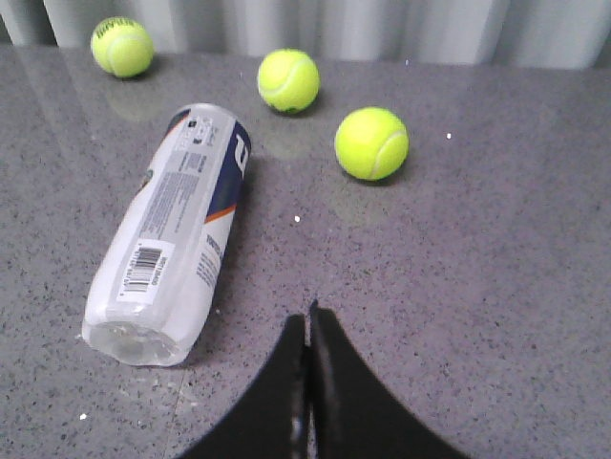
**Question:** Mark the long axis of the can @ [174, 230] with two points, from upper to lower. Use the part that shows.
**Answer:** [221, 107] and [123, 362]

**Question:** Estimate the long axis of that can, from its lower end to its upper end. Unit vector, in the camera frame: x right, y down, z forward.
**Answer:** x=0.11, y=-0.76, z=0.64

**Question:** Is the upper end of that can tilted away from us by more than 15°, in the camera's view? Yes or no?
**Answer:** yes

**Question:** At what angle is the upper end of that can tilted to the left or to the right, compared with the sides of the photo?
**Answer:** to the right by 21°

